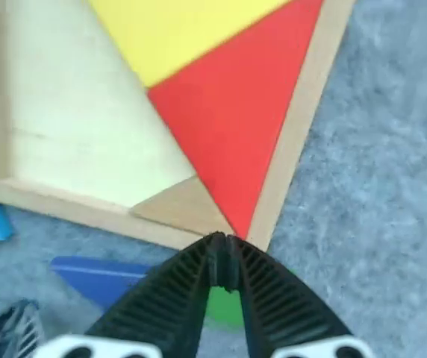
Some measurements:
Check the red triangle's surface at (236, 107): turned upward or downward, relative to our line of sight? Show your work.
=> Normal (right, down, forward): (-0.15, 0.39, -0.91)
Result: Down.
